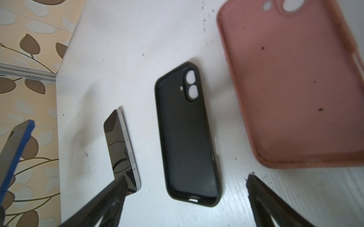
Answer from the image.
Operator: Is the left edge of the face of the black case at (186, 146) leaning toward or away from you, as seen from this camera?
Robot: away
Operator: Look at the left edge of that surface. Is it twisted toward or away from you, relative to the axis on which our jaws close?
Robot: away
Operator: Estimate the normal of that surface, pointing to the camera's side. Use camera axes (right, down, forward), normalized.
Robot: x=-0.62, y=-0.02, z=-0.79
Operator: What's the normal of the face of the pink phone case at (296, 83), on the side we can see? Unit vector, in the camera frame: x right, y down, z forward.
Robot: x=-0.64, y=-0.02, z=-0.77
